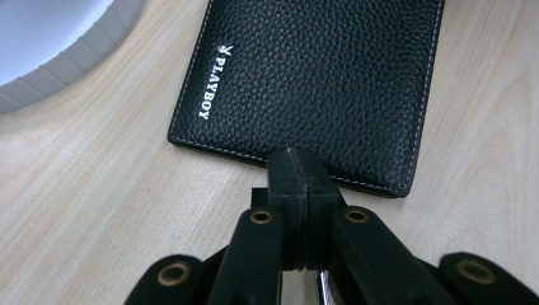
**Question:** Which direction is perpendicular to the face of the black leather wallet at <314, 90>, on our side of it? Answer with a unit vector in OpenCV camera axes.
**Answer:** x=-0.04, y=-0.20, z=-0.98

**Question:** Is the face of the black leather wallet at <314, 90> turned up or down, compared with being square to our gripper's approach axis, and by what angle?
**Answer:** Up by 29°.

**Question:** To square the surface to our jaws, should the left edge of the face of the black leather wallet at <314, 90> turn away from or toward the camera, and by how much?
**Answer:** Turn it toward the camera by 2°.

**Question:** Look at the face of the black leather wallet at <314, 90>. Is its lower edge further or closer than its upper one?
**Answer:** Closer.

